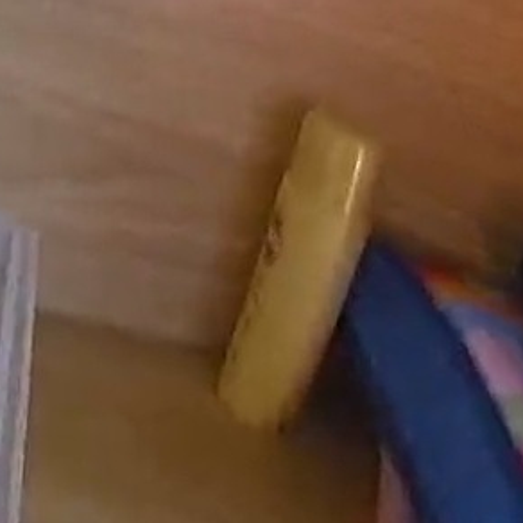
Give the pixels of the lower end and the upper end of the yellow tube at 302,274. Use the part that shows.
254,431 and 344,117
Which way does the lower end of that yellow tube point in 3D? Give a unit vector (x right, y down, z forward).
(-0.28, 0.91, 0.30)
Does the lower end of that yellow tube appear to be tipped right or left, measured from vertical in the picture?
Left
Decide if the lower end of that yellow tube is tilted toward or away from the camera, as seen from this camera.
Away
